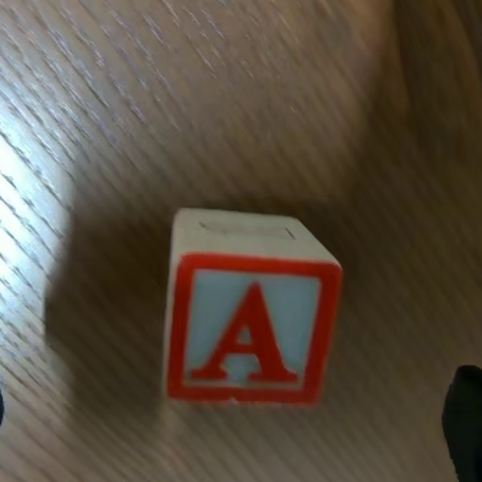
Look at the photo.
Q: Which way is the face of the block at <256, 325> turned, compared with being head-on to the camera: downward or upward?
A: down
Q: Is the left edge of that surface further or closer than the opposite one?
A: closer
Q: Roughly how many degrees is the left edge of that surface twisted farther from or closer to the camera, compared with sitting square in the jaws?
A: closer by 6°
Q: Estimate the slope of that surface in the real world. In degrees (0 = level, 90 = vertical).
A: 1°
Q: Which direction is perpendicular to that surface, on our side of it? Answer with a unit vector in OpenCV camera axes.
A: [0.14, 0.29, -0.95]
